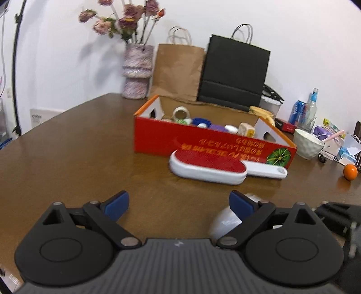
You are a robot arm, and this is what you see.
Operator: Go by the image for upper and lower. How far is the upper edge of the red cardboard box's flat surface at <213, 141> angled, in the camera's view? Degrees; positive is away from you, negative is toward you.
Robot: -27
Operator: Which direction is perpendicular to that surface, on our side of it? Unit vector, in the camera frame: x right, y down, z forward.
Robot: x=-0.04, y=0.48, z=-0.88
